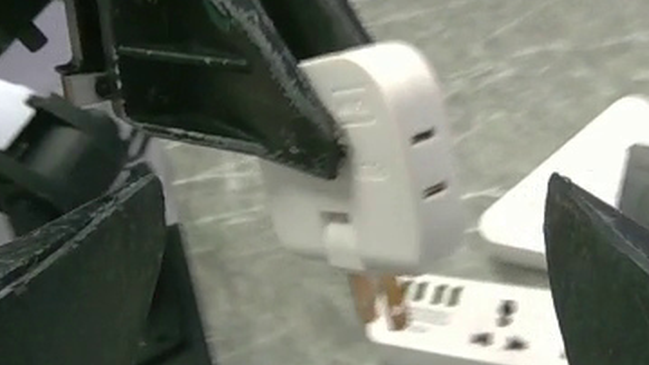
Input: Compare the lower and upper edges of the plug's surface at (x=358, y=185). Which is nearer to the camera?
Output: Upper
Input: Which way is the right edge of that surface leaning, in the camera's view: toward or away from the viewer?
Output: Toward
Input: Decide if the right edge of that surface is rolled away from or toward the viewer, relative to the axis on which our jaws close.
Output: Toward
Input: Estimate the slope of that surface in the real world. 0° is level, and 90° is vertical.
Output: 61 degrees
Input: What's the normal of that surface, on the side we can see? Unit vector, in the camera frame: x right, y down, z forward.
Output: (-0.76, 0.28, -0.58)
